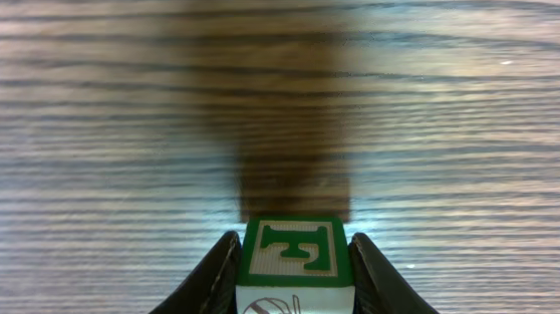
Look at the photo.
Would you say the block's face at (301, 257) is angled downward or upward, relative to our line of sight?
up
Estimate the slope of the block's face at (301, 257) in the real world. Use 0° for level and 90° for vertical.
86 degrees
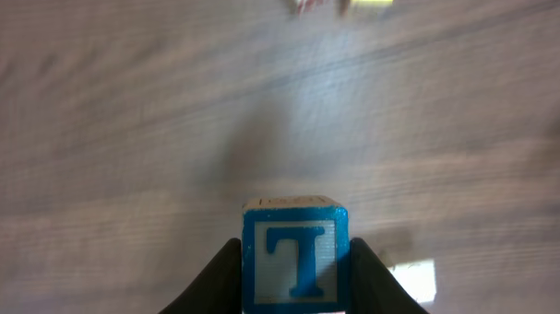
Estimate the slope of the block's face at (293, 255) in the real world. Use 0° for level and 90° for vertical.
11 degrees
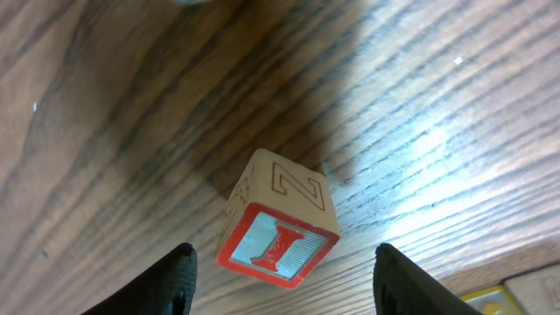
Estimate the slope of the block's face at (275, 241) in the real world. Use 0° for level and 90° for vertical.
3 degrees
